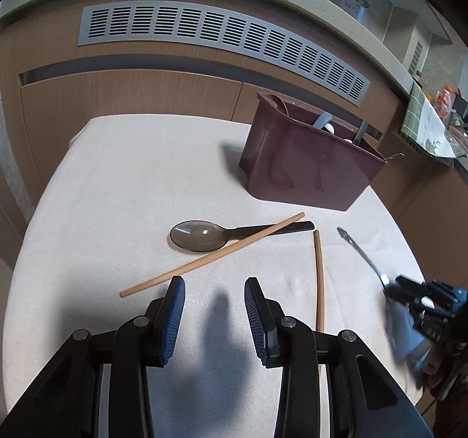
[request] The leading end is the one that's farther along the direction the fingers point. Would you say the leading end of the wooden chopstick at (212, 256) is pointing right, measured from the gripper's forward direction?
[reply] yes
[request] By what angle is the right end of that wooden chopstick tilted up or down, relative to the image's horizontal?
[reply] 24 degrees up
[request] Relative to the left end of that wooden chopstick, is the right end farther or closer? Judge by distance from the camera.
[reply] farther
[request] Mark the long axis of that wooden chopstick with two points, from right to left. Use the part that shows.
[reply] (304, 213) and (119, 295)
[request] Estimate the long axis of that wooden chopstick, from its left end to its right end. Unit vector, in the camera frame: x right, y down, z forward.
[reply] [0.78, -0.29, 0.56]
